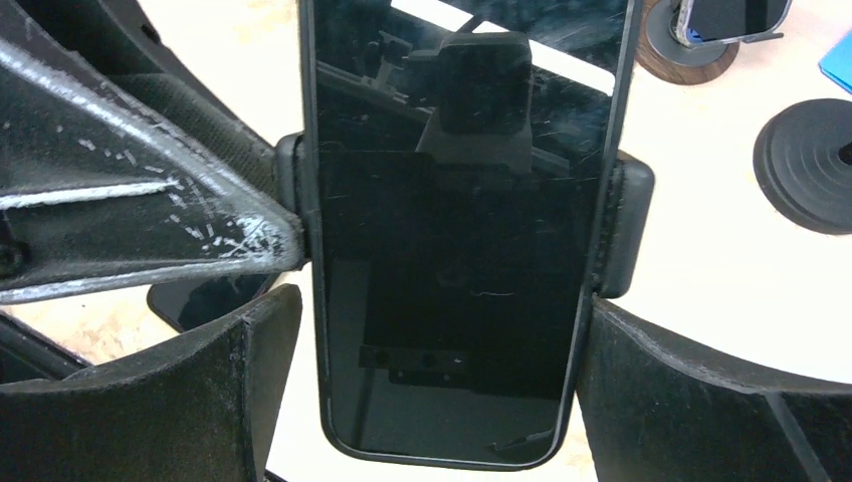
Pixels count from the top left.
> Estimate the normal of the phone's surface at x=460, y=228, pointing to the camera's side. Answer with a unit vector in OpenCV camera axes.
[-0.08, 0.30, -0.95]
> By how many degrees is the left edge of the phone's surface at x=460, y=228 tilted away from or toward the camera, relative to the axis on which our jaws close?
4° away
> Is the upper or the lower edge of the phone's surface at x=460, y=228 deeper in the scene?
lower
